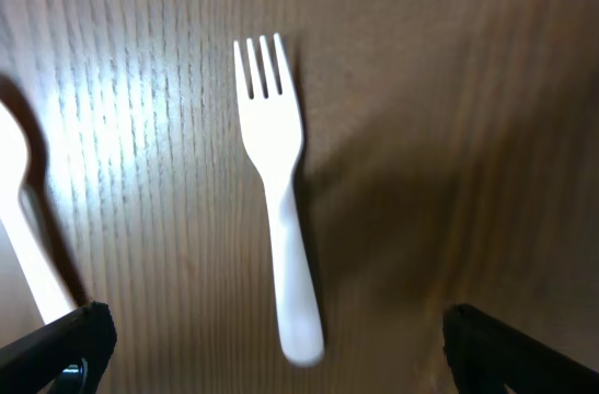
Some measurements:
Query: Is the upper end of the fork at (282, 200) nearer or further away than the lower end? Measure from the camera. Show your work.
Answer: Ends: upper (260, 35); lower (303, 366)
Axis, lower to upper (right, down, forward): [-0.11, -0.95, -0.30]
Result: nearer
